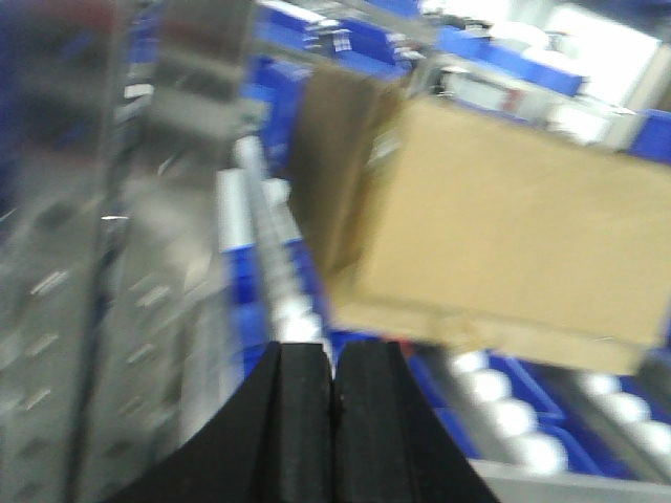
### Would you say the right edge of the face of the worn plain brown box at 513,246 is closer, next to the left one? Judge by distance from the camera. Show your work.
Normal (right, down, forward): x=0.19, y=0.37, z=-0.91
Result: no

